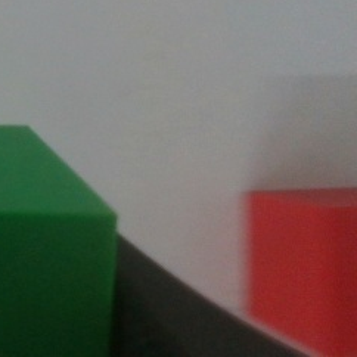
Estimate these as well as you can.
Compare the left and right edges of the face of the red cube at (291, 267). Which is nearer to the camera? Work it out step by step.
Normal (right, down, forward): (-0.93, 0.00, -0.37)
Result: right
